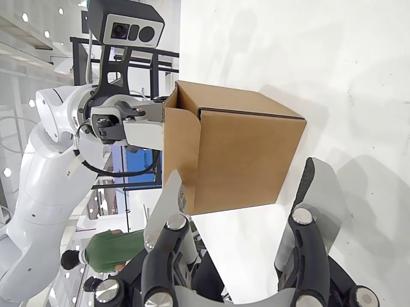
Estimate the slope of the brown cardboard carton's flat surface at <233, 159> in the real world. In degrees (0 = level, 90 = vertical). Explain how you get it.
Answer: Normal (right, down, forward): x=0.23, y=0.52, z=-0.82
Up: x=-0.96, y=0.03, z=-0.27
Result: 89°
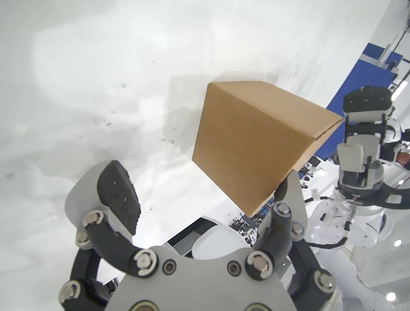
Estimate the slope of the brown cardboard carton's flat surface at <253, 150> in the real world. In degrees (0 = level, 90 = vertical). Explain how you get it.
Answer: Normal (right, down, forward): x=-0.70, y=0.34, z=-0.63
Up: x=0.65, y=0.60, z=-0.48
Result: 87°
